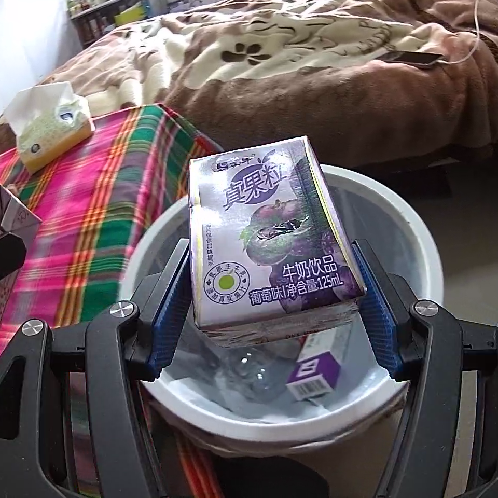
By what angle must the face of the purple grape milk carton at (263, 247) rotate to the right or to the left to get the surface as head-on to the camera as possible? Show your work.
Normal (right, down, forward): [-0.19, -0.48, -0.86]
Result: turn it 10° right
